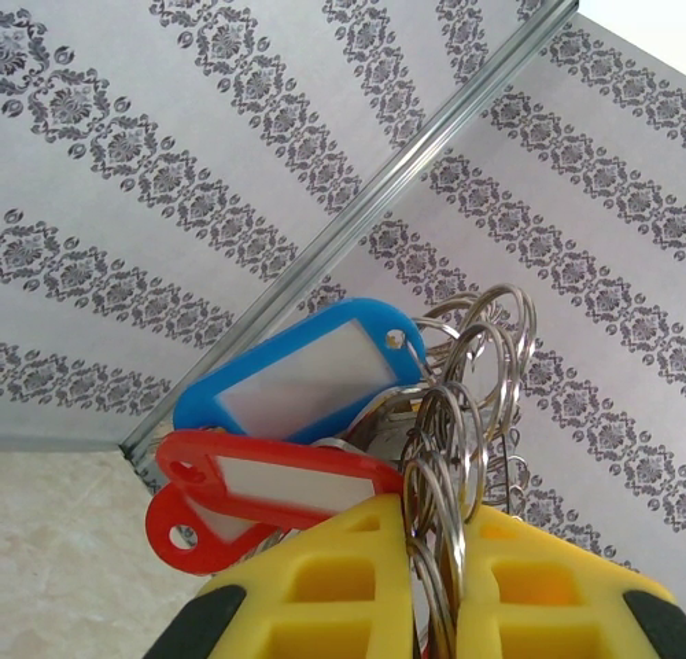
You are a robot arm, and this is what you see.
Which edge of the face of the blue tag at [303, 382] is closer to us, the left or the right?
Right
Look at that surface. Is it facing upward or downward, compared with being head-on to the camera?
Down
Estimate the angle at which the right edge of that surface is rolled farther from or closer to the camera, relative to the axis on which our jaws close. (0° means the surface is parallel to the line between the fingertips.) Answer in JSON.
{"direction": "closer", "degrees": 1}
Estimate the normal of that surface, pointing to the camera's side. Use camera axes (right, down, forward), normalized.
(-0.18, 0.08, -0.98)
